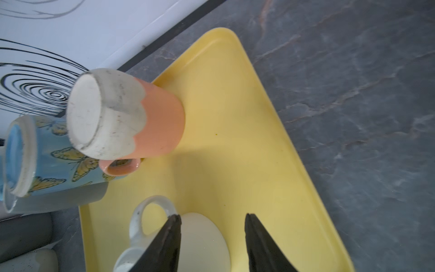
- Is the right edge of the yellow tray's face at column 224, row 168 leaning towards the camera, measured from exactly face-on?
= yep
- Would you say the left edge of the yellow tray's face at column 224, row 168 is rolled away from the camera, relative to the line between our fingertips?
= yep
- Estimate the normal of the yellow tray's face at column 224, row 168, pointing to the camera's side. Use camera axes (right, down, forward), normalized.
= x=-0.44, y=-0.06, z=-0.90
